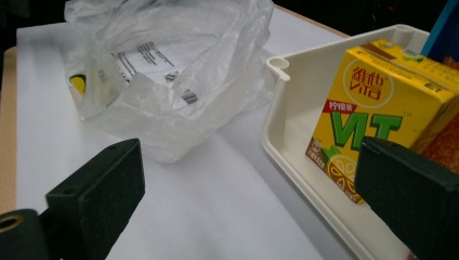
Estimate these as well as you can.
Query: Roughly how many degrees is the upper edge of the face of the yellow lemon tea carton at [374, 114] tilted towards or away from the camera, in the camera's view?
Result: 21° towards
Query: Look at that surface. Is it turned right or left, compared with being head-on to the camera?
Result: left
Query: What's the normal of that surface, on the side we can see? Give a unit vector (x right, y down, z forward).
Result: [-0.86, 0.34, -0.39]
